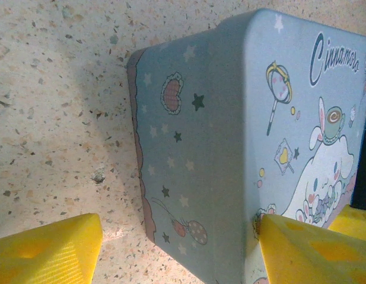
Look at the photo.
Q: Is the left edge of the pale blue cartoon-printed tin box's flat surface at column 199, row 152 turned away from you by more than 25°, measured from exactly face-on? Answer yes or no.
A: Yes.
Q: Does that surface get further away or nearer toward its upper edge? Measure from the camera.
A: Nearer.
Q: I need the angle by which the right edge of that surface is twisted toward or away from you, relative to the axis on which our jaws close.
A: 49° toward.
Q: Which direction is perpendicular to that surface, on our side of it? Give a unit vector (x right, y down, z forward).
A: (-0.75, 0.21, -0.62)
